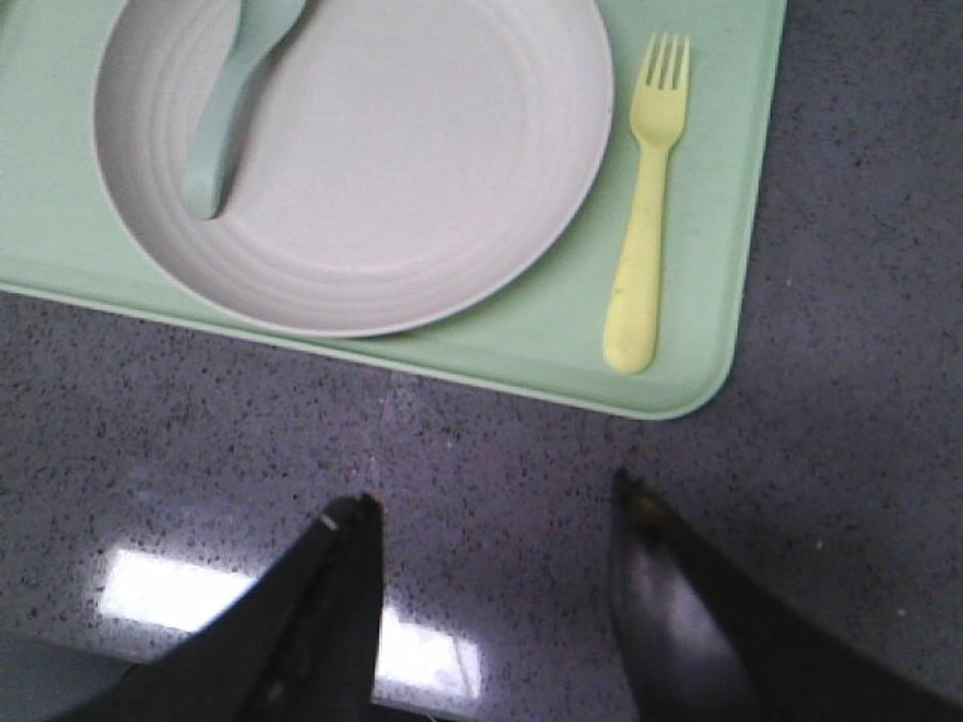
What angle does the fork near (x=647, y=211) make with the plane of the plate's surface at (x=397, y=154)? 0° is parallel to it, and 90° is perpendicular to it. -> 3°
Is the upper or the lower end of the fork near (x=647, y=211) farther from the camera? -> upper
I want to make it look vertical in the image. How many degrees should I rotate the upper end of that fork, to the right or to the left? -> turn it 7° left
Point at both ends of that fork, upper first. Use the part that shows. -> (x=670, y=34) and (x=627, y=372)
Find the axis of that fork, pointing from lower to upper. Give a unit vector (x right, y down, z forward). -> x=0.17, y=-0.95, z=0.26
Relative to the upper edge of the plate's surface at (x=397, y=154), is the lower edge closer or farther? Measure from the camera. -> closer
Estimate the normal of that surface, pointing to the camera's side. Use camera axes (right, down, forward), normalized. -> x=-0.02, y=-0.21, z=-0.98
